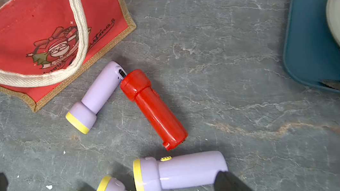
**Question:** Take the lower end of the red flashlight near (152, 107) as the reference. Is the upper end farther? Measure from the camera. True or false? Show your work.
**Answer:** Ends: upper (126, 75); lower (181, 143)
Axis, lower to upper (right, down, forward): x=-0.66, y=-0.74, z=0.13
Result: true

